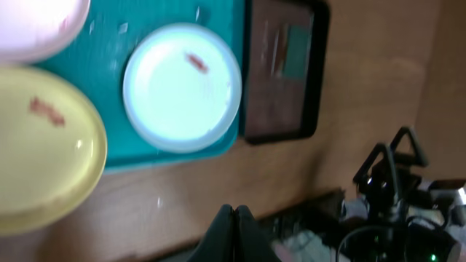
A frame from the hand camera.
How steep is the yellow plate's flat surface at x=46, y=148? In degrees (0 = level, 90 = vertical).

4°

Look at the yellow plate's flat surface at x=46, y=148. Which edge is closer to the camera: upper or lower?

upper

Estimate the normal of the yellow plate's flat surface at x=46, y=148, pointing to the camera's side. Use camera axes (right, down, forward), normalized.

[0.51, 0.16, -0.85]

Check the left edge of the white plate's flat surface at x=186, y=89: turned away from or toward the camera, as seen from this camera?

toward

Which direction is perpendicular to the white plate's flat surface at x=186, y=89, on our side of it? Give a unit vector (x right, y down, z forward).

[0.52, 0.22, -0.83]

